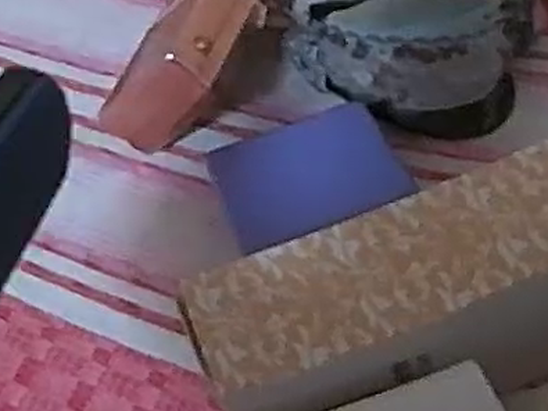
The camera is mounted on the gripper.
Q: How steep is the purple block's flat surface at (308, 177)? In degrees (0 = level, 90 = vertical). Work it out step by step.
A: Normal (right, down, forward): [-0.20, -0.52, -0.83]
Up: [-0.16, -0.57, -0.81]
Result: 4 degrees
